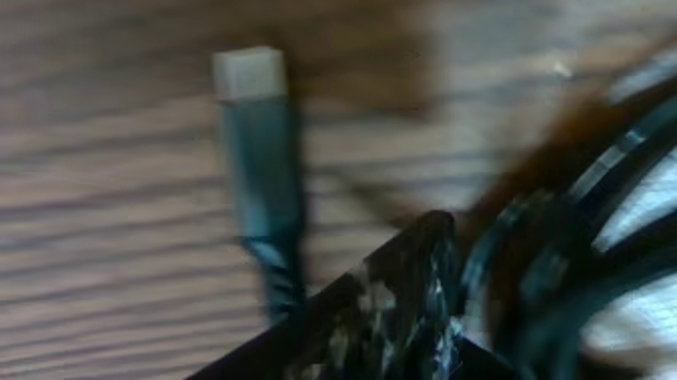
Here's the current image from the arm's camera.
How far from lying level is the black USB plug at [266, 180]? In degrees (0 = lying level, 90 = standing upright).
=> 5°
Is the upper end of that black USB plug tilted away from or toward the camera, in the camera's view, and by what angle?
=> 27° toward
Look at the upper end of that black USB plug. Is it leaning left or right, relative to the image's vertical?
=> left
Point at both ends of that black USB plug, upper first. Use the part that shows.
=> [246, 49] and [288, 318]
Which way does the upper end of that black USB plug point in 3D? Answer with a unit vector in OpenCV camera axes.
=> x=-0.14, y=-0.87, z=-0.47
